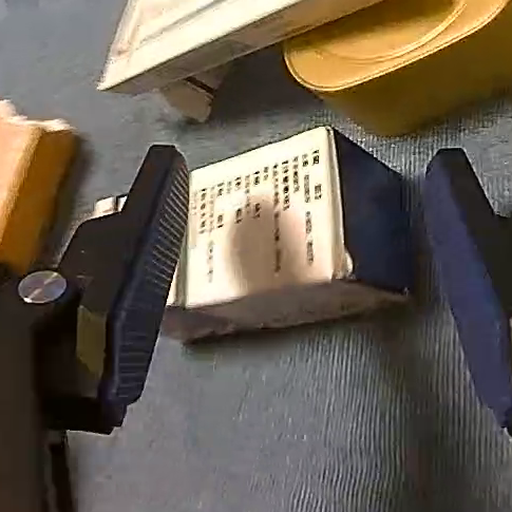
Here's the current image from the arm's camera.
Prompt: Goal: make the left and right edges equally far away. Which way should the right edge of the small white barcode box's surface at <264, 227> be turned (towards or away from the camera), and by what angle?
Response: turn it 38° away from the camera

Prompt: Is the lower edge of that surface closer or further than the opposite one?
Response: closer

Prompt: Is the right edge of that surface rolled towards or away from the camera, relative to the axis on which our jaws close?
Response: towards the camera

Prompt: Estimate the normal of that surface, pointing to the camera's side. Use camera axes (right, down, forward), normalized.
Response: (-0.61, -0.20, -0.77)

